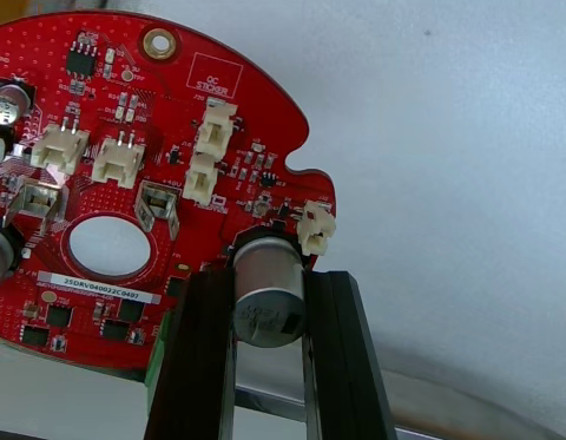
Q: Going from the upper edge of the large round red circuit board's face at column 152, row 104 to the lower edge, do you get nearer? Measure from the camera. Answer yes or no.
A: no
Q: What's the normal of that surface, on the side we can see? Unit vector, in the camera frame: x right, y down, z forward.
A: x=0.08, y=0.60, z=-0.80
